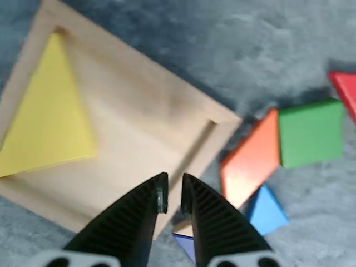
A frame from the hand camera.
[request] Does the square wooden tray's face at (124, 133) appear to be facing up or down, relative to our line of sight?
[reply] Down
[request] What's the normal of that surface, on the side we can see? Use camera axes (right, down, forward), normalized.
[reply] x=-0.03, y=0.30, z=-0.95
